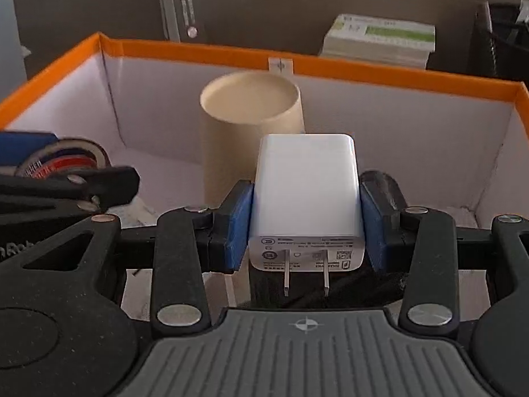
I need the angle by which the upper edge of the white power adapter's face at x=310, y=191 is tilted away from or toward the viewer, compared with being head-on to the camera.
40 degrees away from the viewer
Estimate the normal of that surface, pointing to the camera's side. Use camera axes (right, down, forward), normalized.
[-0.10, -0.63, -0.77]
